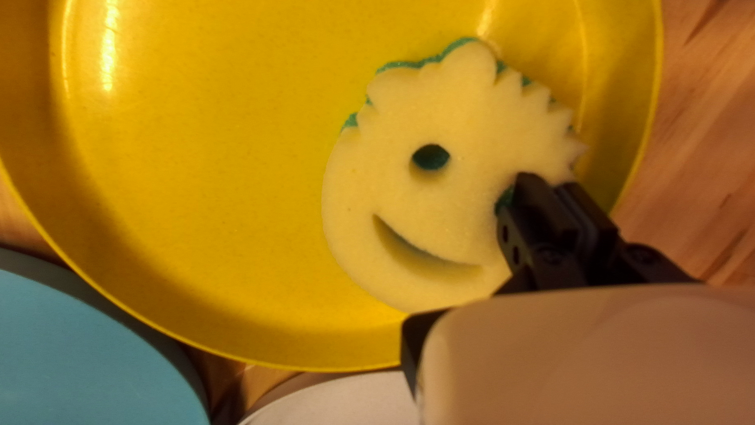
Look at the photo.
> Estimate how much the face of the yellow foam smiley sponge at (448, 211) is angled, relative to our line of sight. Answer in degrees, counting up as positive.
-20
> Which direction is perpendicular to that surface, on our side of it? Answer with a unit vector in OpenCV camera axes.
x=-0.07, y=0.34, z=-0.94
